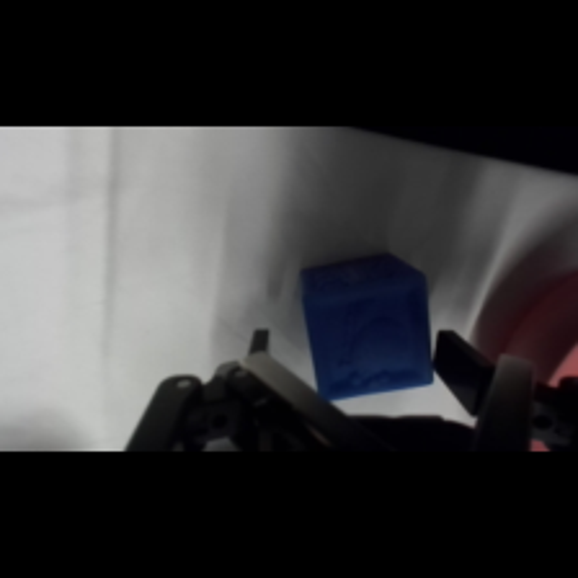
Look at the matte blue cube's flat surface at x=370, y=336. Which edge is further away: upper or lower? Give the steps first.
Normal (right, down, forward): [-0.04, 0.25, -0.97]
Result: lower
